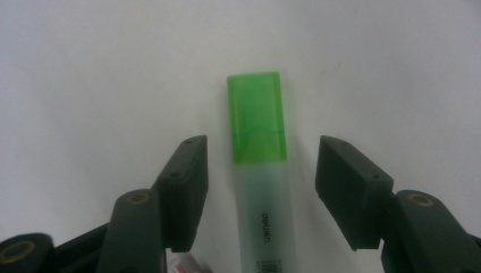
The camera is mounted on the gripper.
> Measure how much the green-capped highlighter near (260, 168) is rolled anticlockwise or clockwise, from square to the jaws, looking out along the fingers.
5 deg anticlockwise
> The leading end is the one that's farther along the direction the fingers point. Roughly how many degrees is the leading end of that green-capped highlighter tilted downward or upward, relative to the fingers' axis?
71 deg up
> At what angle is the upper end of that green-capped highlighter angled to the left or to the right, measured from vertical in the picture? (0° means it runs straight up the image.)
5 deg left
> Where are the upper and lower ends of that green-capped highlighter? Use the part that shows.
(252, 74) and (268, 272)
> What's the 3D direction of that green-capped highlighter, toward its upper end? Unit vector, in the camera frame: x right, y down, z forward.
[-0.08, -1.00, 0.03]
